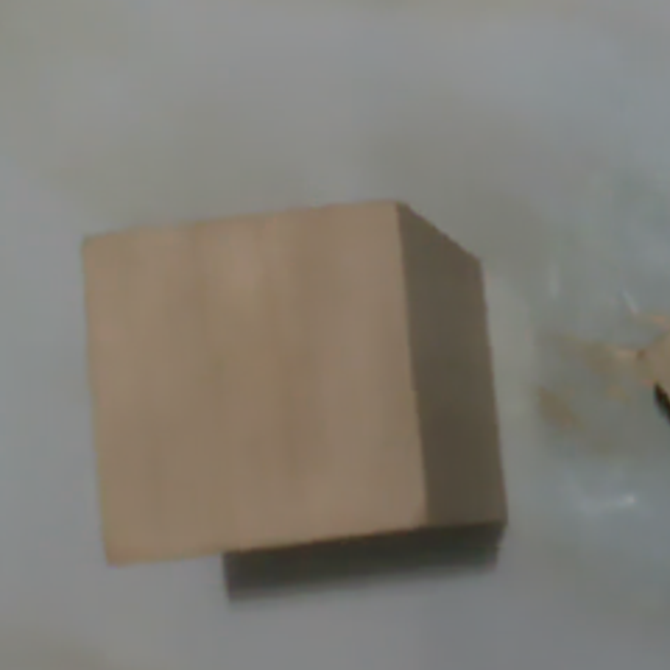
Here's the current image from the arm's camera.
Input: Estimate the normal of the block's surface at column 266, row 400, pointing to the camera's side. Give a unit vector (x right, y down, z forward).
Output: (-0.35, -0.13, -0.93)
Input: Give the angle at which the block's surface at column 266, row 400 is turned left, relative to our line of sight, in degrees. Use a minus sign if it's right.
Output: 23
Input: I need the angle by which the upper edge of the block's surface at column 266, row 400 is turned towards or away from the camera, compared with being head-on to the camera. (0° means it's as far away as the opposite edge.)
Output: Away by 5 degrees
